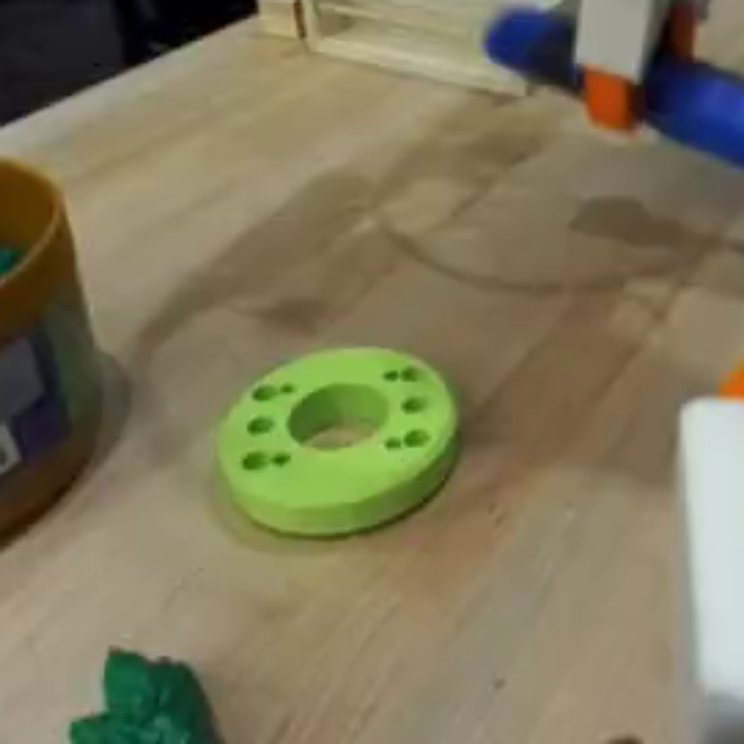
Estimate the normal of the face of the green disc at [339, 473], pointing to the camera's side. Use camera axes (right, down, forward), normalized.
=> (-0.13, -0.77, -0.63)
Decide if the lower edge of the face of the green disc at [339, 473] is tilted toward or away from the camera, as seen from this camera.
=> Toward
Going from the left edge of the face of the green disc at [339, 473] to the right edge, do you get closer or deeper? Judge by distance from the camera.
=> Closer
